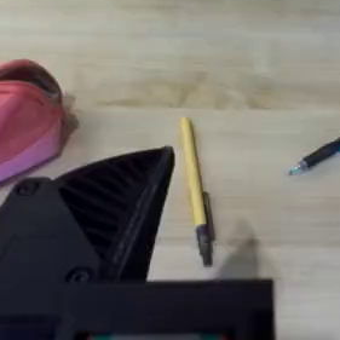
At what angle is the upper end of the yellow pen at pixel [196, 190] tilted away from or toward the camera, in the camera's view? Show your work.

Ends: upper [183, 117]; lower [209, 265]
Axis, lower to upper (right, down, forward): (-0.14, -0.89, 0.43)
Result: 23 degrees away

